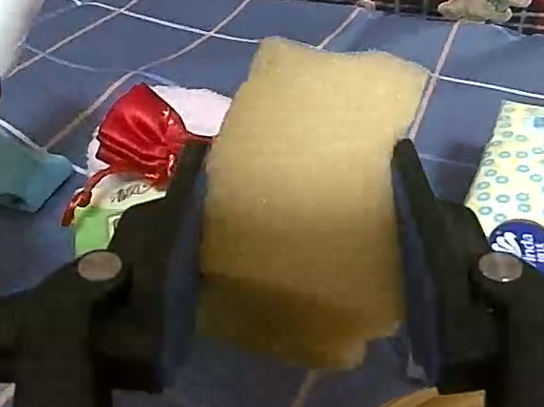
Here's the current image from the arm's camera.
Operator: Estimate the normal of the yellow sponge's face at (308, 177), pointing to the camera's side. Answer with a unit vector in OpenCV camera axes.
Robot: (-0.02, -0.44, -0.90)
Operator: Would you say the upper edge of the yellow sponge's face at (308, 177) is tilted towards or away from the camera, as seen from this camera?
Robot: Away
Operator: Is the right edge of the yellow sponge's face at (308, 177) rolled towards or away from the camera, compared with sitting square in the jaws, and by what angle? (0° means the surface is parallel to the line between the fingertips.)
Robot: 0 degrees
